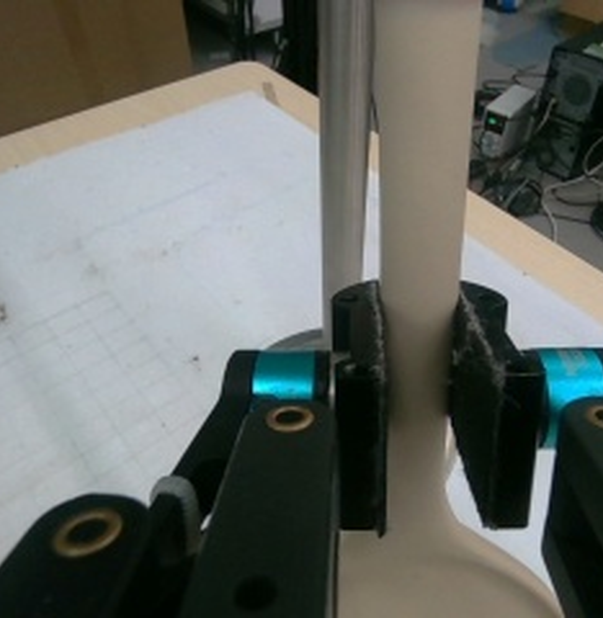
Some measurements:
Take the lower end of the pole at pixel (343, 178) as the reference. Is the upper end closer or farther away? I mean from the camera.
Closer
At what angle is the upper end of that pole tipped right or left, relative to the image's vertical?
2° right
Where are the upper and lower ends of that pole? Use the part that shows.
(351, 0) and (337, 336)
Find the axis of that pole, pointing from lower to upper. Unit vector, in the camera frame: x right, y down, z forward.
x=-0.02, y=-0.65, z=-0.76
